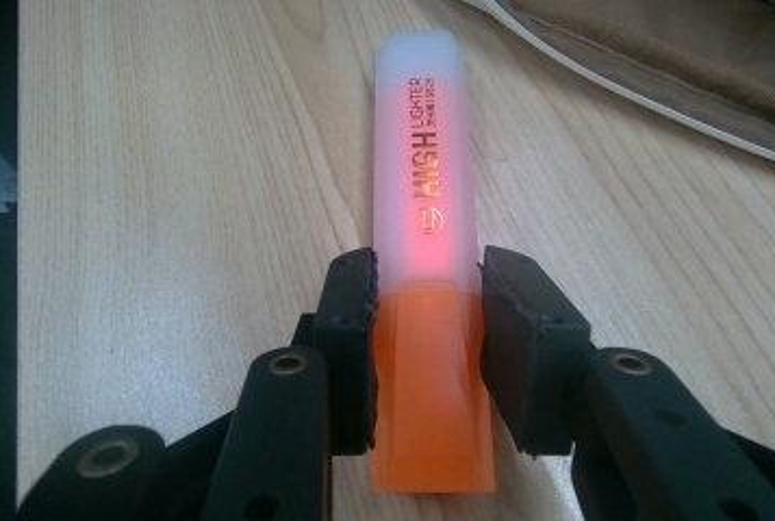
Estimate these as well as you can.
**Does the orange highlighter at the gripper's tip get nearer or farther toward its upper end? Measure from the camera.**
Farther.

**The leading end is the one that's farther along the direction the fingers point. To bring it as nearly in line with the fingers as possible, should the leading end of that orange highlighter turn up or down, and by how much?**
Turn it down by 50 degrees.

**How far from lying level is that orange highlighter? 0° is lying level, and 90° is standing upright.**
1 degree.

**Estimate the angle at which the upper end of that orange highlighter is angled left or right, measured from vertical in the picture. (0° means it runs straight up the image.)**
Left by 1 degree.

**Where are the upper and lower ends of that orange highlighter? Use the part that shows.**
[422, 31] and [433, 491]

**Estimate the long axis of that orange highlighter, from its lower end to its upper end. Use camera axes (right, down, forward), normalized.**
x=0.01, y=-0.92, z=0.38

